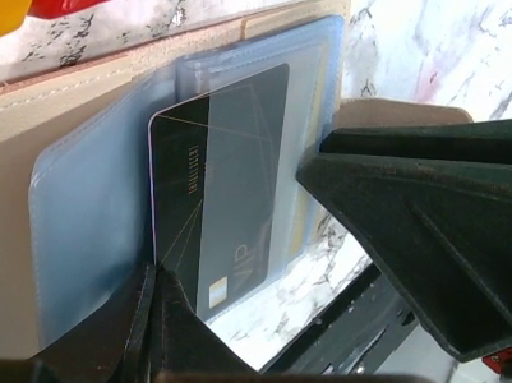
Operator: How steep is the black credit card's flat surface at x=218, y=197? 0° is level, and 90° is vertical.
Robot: 1°
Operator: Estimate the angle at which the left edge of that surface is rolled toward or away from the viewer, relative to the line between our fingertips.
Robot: 42° toward
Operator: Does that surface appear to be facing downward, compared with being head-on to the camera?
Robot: yes
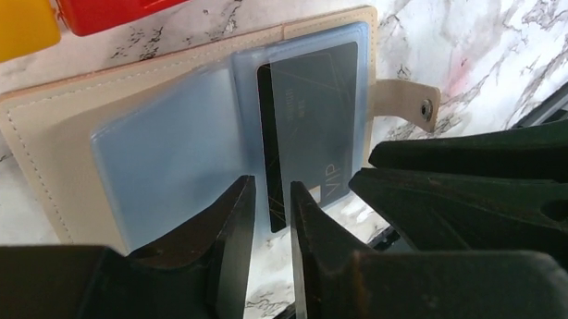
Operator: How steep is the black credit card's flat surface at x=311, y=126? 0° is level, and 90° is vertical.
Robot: 2°
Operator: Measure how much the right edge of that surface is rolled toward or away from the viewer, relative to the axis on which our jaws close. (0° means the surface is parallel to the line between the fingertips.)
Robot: 35° away
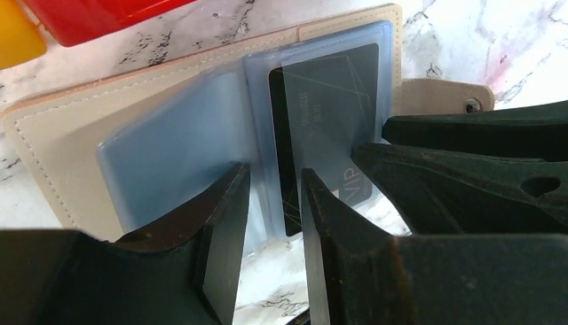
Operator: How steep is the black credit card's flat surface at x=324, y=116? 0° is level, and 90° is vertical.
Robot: 2°
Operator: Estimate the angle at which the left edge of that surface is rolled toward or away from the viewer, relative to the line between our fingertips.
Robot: 29° toward
